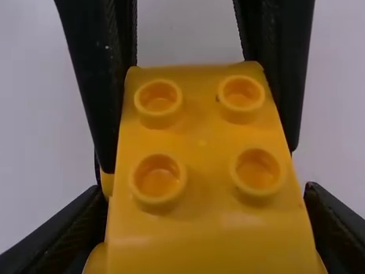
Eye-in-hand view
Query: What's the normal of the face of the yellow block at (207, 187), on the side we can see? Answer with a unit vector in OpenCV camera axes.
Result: (0.01, -0.50, -0.87)
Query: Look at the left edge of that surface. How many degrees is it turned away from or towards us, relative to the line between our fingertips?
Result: 5° towards.
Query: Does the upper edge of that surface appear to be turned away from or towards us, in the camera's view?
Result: Away.
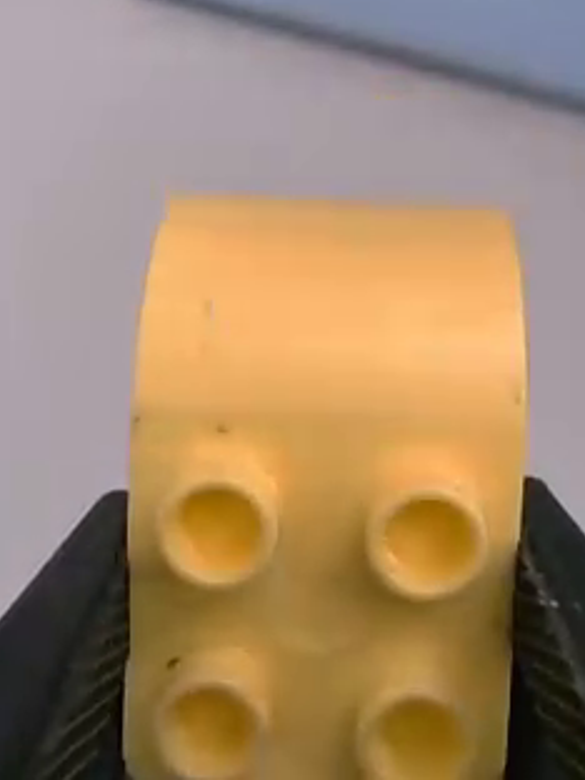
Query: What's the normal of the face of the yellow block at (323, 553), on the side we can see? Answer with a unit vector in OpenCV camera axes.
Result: (0.00, 0.23, -0.97)
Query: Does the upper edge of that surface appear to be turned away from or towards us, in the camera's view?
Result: Towards.
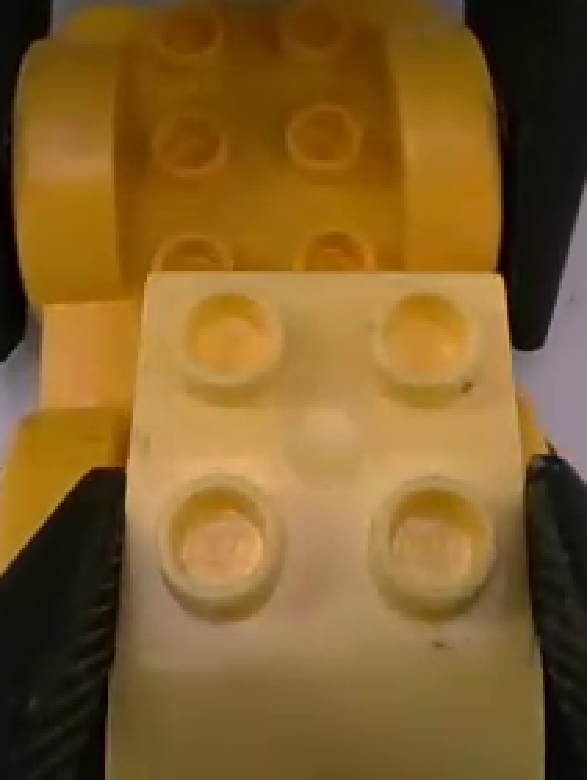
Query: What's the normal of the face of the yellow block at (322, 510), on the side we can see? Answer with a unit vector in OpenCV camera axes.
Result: (0.00, -0.28, -0.96)
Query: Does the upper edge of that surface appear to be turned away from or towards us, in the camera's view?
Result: Away.
